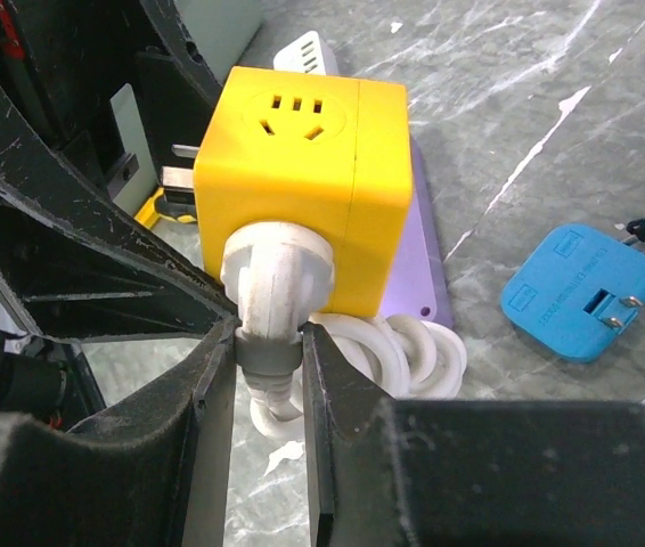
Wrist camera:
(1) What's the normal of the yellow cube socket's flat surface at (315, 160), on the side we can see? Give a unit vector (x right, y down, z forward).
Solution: x=0.09, y=-0.62, z=-0.78
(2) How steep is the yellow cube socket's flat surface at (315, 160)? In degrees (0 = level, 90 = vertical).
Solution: 39°
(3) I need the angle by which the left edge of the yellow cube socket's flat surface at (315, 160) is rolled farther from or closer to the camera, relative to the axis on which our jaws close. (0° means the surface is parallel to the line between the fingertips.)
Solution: Closer to the camera by 3°
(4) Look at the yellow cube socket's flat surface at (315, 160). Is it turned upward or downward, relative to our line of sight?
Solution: Upward
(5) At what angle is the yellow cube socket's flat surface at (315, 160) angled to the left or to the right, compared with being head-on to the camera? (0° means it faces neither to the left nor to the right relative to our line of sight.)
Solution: To the right by 7°
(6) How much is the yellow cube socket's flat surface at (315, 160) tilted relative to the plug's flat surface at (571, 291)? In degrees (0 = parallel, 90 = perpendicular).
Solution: 40°
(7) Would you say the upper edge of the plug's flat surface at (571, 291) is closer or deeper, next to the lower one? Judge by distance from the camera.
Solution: Deeper
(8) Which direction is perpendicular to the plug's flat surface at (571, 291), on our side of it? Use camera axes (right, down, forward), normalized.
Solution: x=-0.52, y=-0.33, z=-0.79
